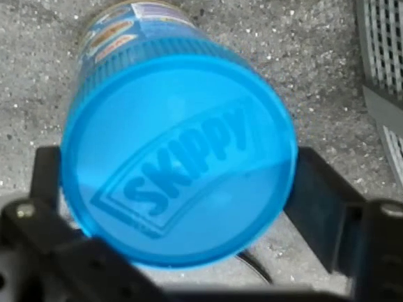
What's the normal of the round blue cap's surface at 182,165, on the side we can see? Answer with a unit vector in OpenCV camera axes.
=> (0.17, 0.34, -0.92)
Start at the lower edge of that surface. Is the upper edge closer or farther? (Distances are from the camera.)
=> Closer
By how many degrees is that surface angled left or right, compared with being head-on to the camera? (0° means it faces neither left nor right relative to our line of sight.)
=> 9 degrees right
